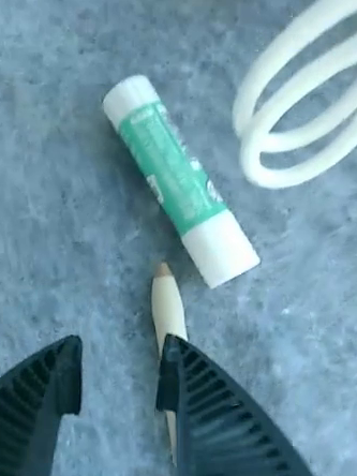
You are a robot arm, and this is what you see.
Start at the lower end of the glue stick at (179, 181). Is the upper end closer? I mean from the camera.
No.
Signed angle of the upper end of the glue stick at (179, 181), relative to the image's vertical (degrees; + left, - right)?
31
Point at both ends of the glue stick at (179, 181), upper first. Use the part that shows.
(119, 83) and (237, 276)
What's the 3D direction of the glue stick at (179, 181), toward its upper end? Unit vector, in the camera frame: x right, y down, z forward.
(-0.51, -0.85, 0.13)
